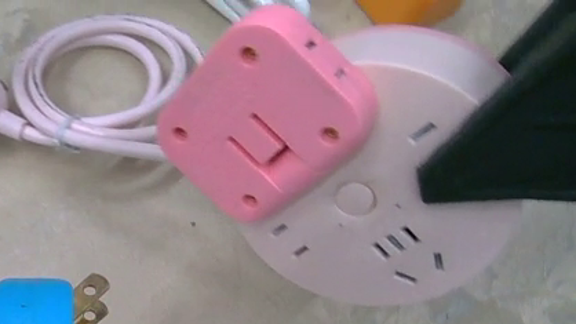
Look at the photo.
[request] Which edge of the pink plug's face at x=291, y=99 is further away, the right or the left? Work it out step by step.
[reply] Normal (right, down, forward): [-0.29, 0.44, -0.85]
Result: left
